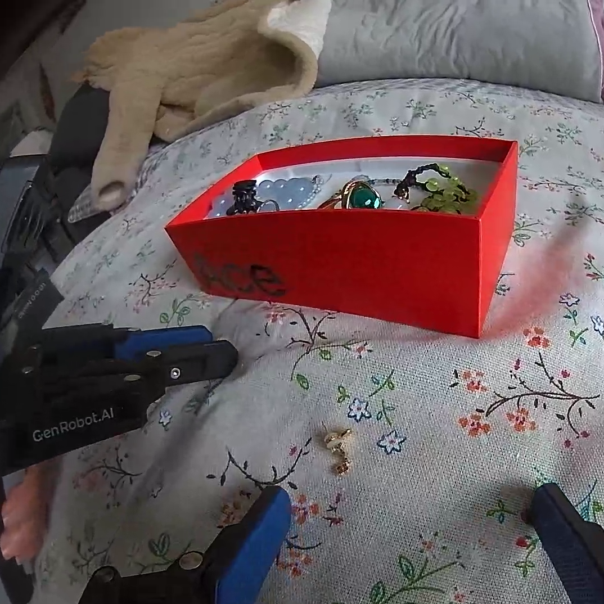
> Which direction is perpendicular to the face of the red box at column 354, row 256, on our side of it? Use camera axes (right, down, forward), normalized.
(-0.51, 0.68, -0.52)
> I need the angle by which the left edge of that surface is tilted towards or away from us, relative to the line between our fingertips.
Away from us by 21 deg
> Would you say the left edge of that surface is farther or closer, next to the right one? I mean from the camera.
Farther
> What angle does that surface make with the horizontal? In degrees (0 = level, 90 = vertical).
90 deg
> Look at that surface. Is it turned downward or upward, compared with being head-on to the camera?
Downward
